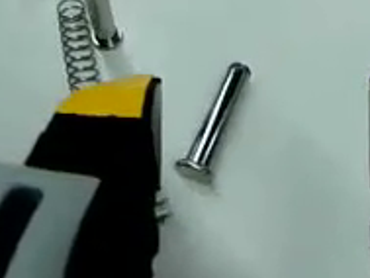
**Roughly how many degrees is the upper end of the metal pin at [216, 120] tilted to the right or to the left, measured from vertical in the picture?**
24 deg to the right.

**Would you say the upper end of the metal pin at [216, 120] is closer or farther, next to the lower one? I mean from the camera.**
Farther.

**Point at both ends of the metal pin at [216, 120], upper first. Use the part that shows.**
[241, 63] and [190, 176]

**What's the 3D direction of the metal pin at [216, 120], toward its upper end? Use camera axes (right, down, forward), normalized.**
x=0.41, y=-0.84, z=0.36

